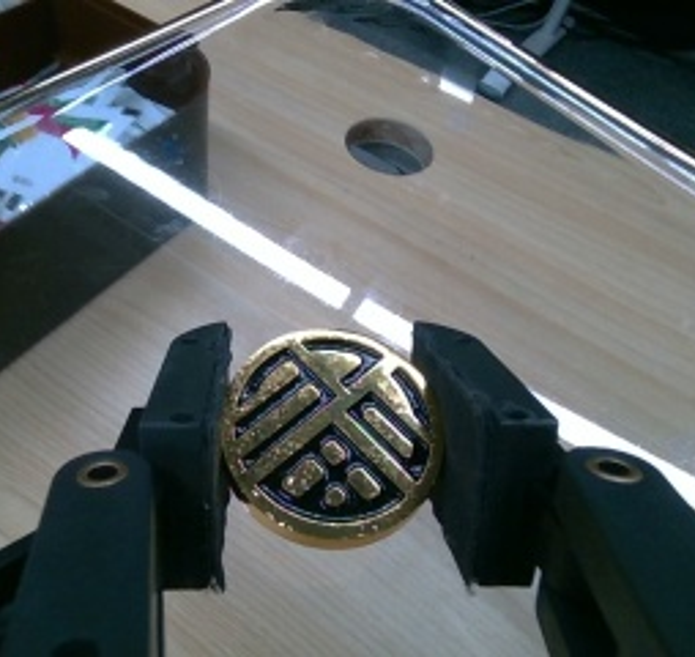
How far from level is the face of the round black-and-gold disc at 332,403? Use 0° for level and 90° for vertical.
7°

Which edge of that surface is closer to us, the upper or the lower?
lower

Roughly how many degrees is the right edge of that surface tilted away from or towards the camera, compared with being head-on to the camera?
away by 5°

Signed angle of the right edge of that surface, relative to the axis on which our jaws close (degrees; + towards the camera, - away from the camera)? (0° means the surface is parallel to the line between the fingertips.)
1

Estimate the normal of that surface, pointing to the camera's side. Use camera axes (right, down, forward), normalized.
x=0.10, y=-0.52, z=-0.85

